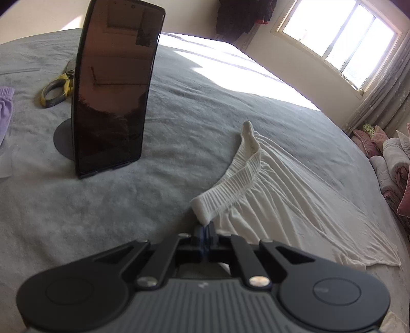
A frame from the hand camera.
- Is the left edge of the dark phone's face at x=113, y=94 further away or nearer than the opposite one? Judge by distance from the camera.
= nearer
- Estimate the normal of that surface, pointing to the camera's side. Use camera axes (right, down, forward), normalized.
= (0.76, 0.41, -0.50)
